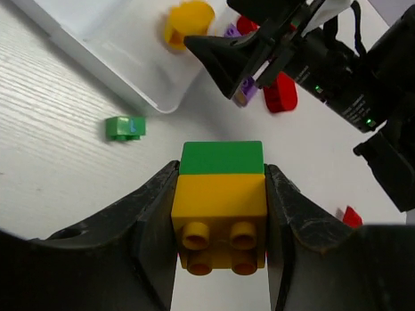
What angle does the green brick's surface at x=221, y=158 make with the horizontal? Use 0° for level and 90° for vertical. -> 59°
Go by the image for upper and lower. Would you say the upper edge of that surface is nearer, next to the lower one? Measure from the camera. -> no
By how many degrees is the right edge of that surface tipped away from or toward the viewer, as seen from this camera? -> 5° toward
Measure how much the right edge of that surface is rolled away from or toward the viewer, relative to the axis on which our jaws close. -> 1° toward
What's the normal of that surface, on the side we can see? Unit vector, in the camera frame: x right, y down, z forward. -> (-0.08, -0.72, -0.69)
